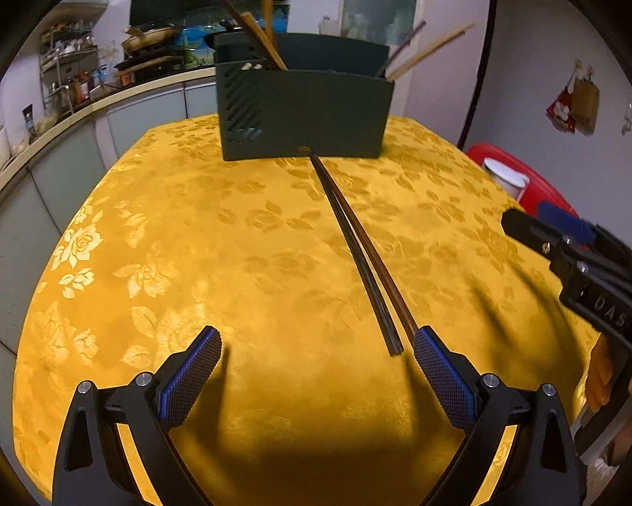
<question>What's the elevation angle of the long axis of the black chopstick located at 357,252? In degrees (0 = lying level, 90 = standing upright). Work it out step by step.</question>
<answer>Ends: upper 310,151; lower 397,355
Axis, lower to upper (right, down, forward): (-0.20, -0.71, 0.67)
Up: (0.08, -0.69, -0.72)
Result: 1 deg</answer>
